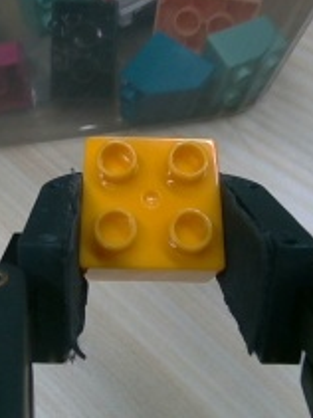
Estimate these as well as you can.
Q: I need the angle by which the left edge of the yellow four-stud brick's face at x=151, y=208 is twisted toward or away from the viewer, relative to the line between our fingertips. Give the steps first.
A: Normal (right, down, forward): [0.07, -0.32, -0.95]
Line between the fingertips: [0.99, 0.00, 0.11]
Result: 2° away
